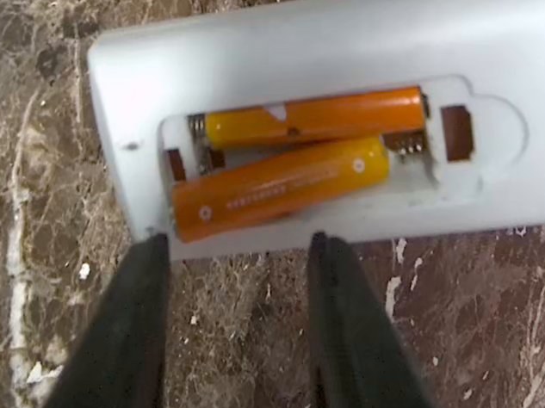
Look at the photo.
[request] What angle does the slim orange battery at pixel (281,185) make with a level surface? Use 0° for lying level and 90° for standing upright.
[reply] 19°
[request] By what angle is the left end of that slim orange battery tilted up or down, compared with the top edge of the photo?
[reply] down by 18°
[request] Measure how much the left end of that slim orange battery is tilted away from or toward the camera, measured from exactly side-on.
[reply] away by 4°
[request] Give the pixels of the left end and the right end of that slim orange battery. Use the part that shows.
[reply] (173,220) and (387,150)
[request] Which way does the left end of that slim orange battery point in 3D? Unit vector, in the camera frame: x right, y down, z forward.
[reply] (-0.96, 0.28, 0.09)
